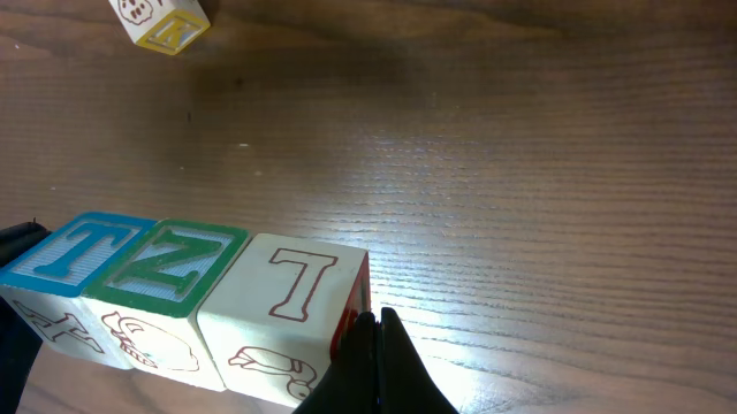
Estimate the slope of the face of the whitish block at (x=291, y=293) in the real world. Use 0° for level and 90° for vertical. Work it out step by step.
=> Normal (right, down, forward): (0.00, -0.78, -0.62)
Up: (-0.21, 0.17, -0.96)
Result: 62°
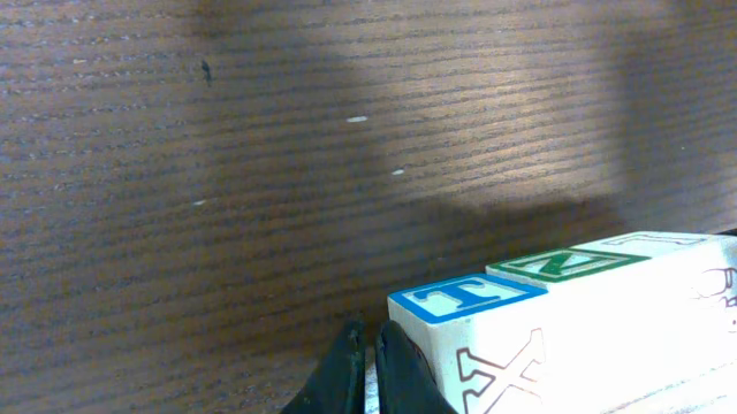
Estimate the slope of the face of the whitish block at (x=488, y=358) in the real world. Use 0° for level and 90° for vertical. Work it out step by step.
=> Normal (right, down, forward): (0.20, 0.04, -0.98)
Up: (0.26, -0.02, -0.96)
Result: 5°
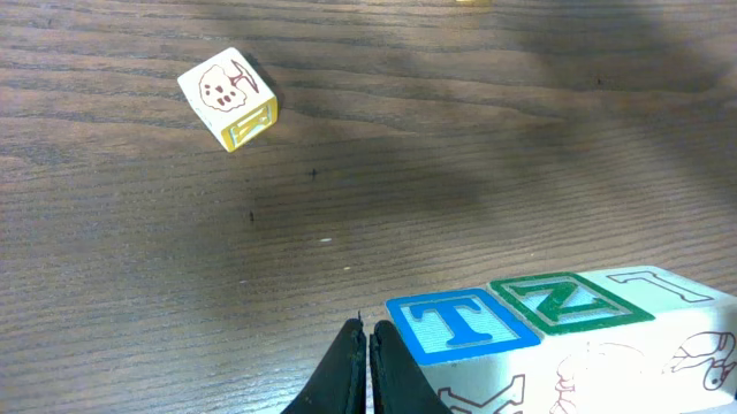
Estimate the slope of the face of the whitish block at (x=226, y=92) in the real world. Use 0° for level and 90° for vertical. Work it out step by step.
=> Normal (right, down, forward): (0.20, -0.18, -0.96)
Up: (0.20, -0.19, -0.96)
Result: 1°
